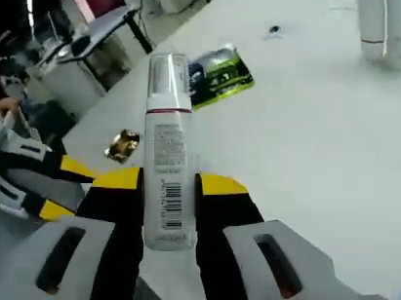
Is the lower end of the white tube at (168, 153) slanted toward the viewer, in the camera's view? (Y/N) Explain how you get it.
Ends: lower (169, 250); upper (167, 53)
Axis, upper to lower (right, down, forward): x=0.06, y=0.99, z=-0.13
Result: Y
